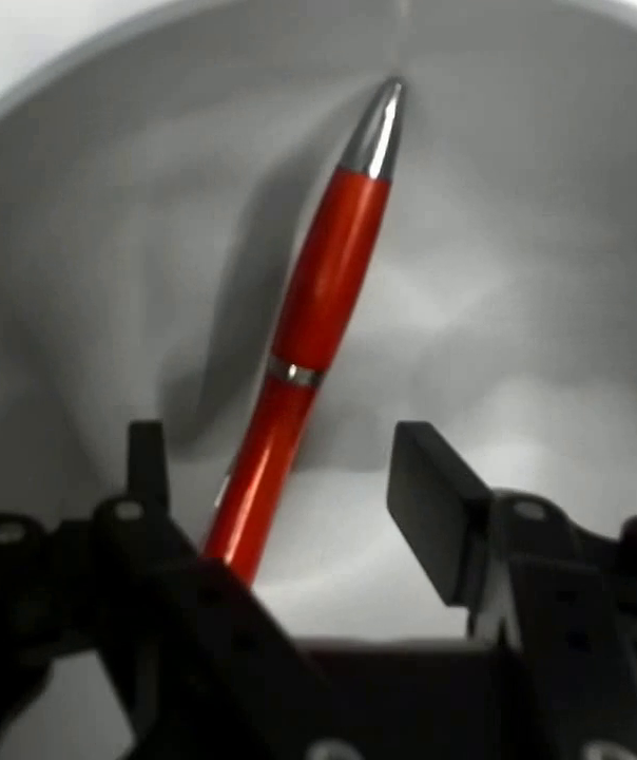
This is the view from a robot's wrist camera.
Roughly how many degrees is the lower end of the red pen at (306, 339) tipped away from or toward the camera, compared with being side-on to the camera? 19 degrees away
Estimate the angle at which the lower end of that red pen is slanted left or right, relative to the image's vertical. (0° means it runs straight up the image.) 19 degrees left
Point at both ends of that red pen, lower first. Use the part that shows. (224, 578) and (397, 79)
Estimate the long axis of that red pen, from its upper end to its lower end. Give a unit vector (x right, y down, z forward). (-0.31, 0.89, 0.34)
